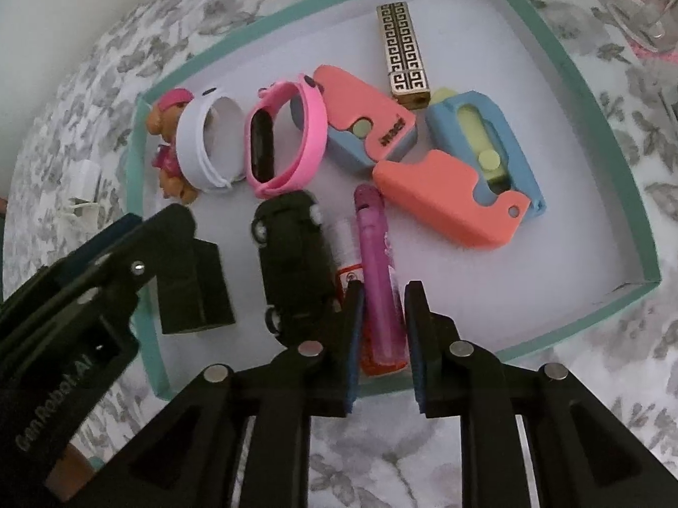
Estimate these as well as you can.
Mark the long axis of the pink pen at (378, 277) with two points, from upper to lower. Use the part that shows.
(366, 183) and (390, 369)
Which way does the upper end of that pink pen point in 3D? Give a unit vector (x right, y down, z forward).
x=-0.08, y=-0.96, z=0.25
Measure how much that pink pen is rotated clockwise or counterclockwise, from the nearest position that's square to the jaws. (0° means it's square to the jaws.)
counterclockwise by 9°
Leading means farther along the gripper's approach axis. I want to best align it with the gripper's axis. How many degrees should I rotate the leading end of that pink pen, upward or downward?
turn it downward by 53°
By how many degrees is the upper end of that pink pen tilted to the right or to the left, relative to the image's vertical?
to the left by 7°
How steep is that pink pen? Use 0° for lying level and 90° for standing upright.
8°
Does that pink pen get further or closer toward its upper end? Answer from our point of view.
further
